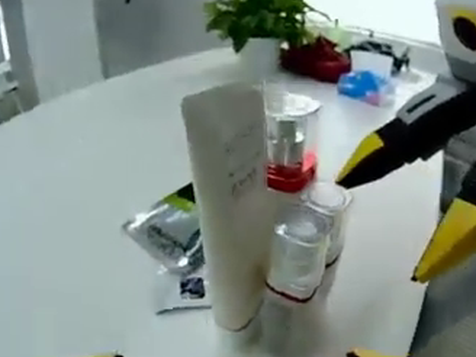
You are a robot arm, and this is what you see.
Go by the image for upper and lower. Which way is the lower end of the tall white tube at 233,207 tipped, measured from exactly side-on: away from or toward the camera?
away from the camera
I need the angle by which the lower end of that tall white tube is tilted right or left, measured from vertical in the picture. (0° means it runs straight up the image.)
right by 4 degrees
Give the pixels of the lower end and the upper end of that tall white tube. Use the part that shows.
241,330 and 224,85
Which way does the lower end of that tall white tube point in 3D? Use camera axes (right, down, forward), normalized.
[0.05, 0.88, 0.47]
